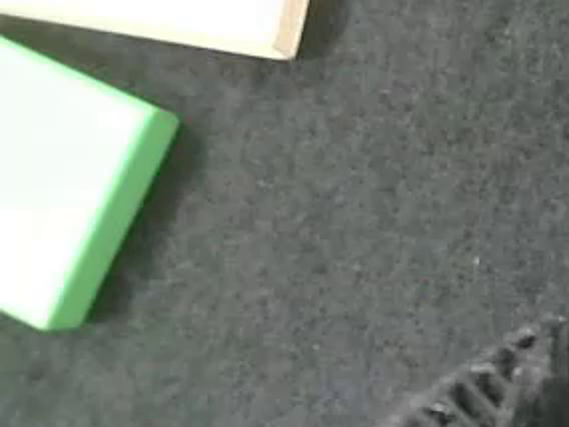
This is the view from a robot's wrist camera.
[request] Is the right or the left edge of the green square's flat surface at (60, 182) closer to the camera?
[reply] right
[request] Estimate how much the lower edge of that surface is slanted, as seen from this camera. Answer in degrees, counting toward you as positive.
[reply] 7
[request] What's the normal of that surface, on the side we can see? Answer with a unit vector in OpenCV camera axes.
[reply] [-0.33, -0.07, -0.94]
